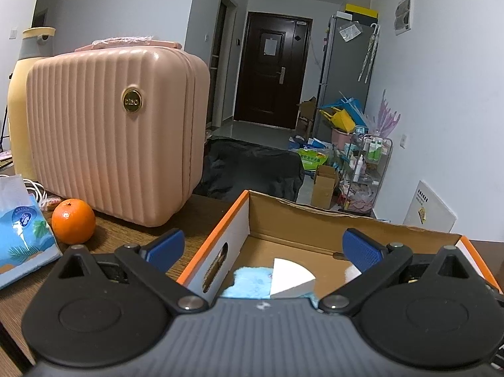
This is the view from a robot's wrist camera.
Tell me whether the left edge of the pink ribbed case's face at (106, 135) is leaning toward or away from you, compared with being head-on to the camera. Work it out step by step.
Normal (right, down, forward): x=-0.15, y=0.43, z=-0.89
Result: Away
